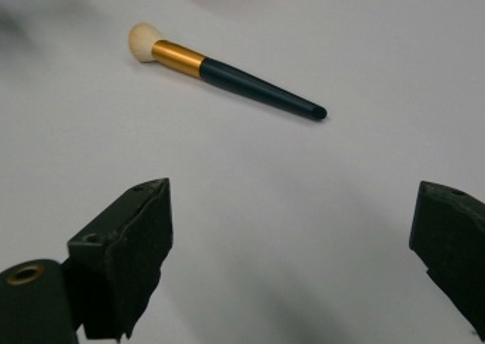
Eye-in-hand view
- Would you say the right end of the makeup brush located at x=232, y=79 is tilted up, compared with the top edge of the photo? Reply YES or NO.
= NO
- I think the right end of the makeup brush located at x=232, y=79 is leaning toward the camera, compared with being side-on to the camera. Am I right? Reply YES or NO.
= YES
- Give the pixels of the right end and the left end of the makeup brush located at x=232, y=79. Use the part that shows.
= x=324, y=117 and x=128, y=37
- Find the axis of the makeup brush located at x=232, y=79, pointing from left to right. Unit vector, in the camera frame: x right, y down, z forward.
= (0.83, 0.43, -0.35)
